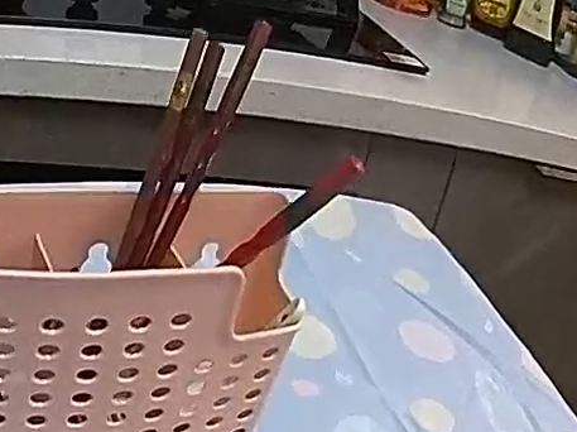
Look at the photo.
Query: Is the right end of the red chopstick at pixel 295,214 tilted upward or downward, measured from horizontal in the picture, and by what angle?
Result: upward by 38°
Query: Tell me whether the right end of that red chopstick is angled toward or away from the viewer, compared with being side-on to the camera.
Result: toward the viewer
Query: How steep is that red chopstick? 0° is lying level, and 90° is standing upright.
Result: 58°
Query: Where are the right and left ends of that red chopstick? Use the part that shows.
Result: 363,160 and 227,267
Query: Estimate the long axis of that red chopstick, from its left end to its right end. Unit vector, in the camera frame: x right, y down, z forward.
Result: [0.73, -0.55, -0.40]
